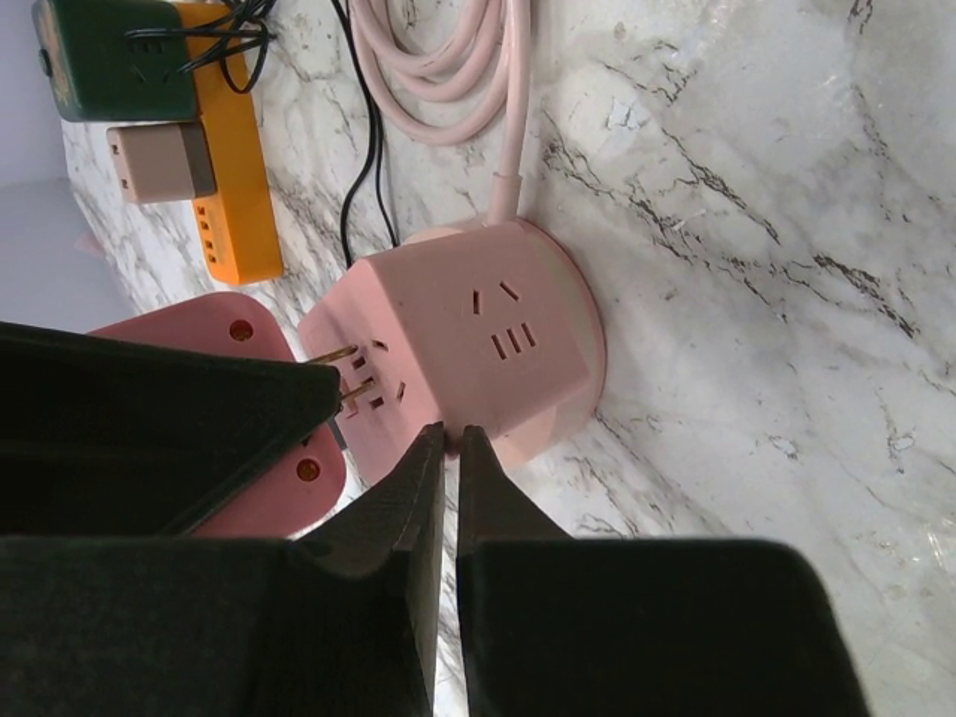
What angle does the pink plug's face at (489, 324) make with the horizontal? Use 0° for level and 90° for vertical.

89°

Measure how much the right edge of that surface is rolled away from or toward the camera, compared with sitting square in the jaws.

away from the camera by 33°

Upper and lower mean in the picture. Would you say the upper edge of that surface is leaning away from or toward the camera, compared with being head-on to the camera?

away from the camera

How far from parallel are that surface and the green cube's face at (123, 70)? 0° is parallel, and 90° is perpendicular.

34°

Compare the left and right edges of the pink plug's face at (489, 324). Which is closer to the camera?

the left edge

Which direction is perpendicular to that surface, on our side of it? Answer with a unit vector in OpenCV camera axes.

[0.53, -0.29, -0.79]

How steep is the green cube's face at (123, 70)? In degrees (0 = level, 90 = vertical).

88°

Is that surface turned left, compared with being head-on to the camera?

no

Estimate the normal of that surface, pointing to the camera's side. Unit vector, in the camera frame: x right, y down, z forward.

[0.67, 0.27, -0.69]

